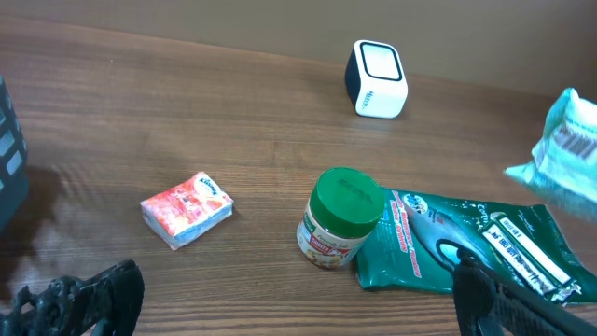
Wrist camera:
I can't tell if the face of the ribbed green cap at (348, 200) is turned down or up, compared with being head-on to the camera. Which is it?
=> Up.
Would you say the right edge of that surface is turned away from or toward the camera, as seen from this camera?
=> Away from the camera.
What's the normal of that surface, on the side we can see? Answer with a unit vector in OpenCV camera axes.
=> (0.21, -0.67, -0.71)
